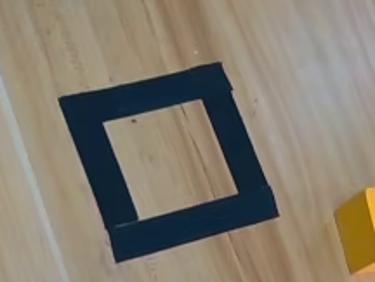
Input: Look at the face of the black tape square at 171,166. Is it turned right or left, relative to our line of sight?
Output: right
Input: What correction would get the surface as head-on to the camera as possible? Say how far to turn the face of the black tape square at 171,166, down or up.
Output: turn it 23° down
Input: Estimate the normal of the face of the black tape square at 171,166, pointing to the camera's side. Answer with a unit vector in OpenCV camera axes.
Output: (0.23, -0.42, -0.88)
